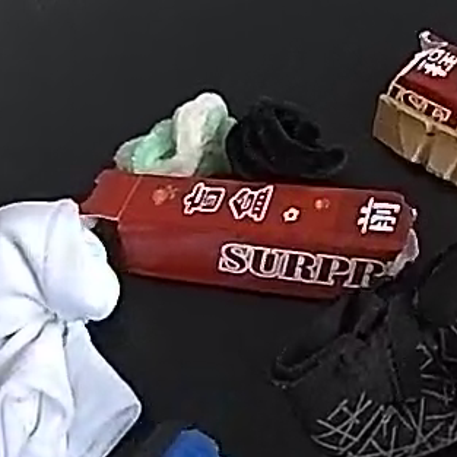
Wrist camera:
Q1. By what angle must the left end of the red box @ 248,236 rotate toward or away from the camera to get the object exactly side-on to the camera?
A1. Turn it 29 deg toward the camera.

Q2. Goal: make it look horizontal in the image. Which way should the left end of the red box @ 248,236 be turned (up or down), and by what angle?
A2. Turn it 6 deg down.

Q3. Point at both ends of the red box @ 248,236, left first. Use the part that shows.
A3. 81,218 and 416,252

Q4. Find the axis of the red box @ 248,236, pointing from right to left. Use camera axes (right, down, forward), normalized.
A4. x=-0.87, y=-0.08, z=0.49

